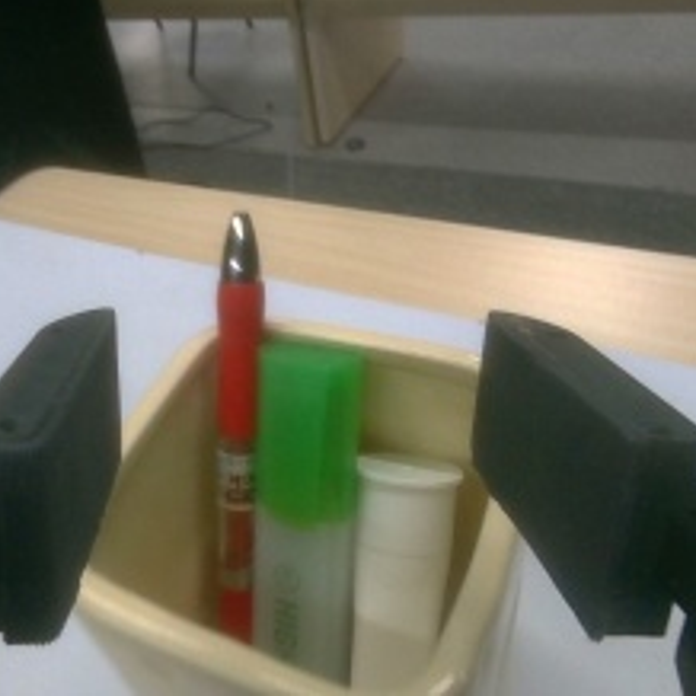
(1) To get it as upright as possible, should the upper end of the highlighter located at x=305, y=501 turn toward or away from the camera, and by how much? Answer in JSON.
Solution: {"turn": "toward", "degrees": 33}
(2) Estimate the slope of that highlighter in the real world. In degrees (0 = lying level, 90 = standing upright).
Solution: 55 degrees.
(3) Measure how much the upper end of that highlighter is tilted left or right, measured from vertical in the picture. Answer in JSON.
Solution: {"direction": "right", "degrees": 3}
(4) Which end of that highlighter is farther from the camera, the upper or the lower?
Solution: The lower end.
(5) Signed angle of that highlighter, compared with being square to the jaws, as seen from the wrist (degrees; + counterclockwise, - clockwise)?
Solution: -2
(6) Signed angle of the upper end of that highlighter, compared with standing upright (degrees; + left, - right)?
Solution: -18
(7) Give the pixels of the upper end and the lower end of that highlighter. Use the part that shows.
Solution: x=313, y=343 and x=296, y=679
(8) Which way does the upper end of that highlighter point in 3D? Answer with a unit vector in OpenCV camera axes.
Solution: (0.06, -0.98, -0.17)
